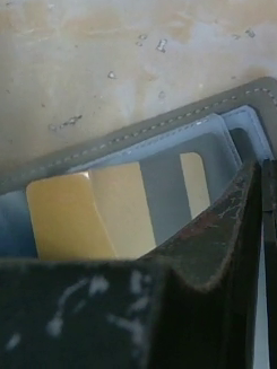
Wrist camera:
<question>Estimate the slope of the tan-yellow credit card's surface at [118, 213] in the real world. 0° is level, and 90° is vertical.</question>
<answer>15 degrees</answer>
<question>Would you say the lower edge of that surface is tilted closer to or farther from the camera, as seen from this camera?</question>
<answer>Farther</answer>
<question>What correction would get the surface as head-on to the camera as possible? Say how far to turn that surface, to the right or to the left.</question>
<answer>Turn it right by 2 degrees</answer>
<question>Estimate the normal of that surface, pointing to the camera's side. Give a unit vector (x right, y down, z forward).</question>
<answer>x=-0.01, y=0.21, z=-0.98</answer>
